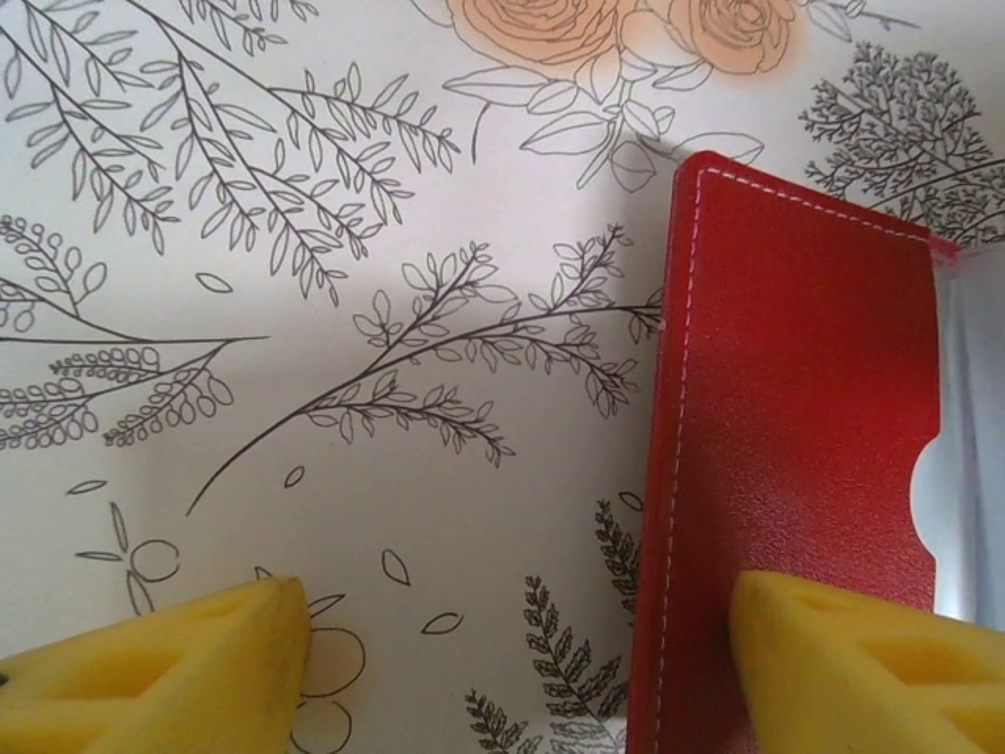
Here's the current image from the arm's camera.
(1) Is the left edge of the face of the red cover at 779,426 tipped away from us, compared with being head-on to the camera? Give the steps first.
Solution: Normal (right, down, forward): (0.29, -0.09, -0.95)
Result: no
